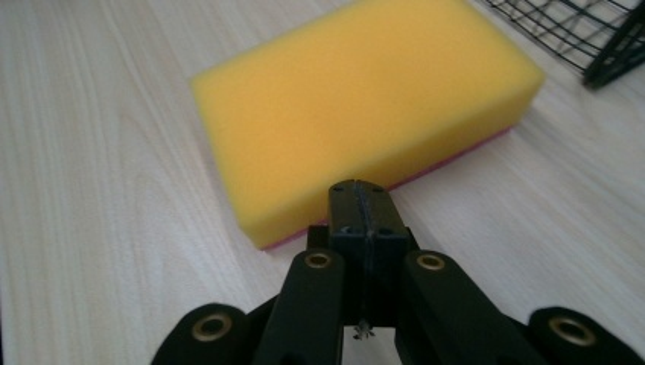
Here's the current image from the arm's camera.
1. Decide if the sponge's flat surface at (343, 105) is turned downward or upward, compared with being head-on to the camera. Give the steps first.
Normal (right, down, forward): [-0.15, -0.38, -0.91]
Result: Upward
